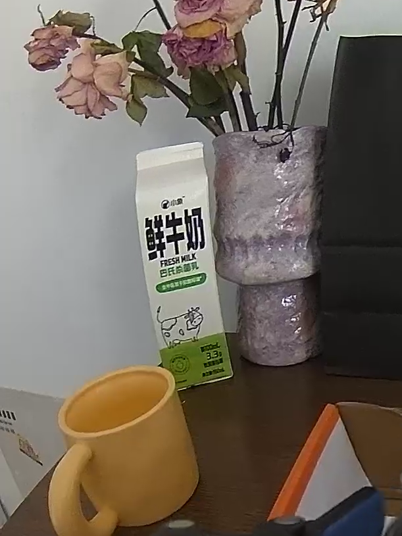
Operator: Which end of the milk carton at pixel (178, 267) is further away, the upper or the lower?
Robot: Lower.
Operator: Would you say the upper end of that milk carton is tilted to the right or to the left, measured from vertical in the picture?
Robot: Left.
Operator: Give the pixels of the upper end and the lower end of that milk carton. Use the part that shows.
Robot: (166, 147) and (203, 386)
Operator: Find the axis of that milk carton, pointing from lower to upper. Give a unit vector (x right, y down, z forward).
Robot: x=-0.19, y=-0.97, z=-0.17
